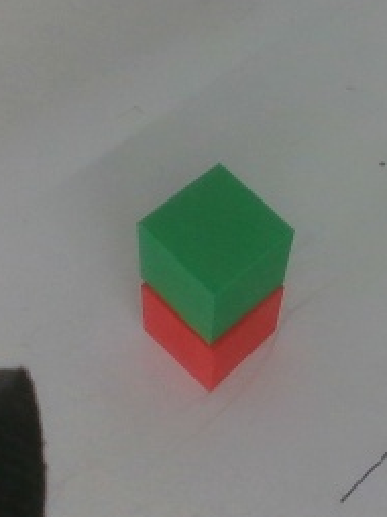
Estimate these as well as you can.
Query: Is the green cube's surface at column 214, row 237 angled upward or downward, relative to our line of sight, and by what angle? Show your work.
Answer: Normal (right, down, forward): x=0.04, y=-0.34, z=-0.94
Result: 21 degrees up.
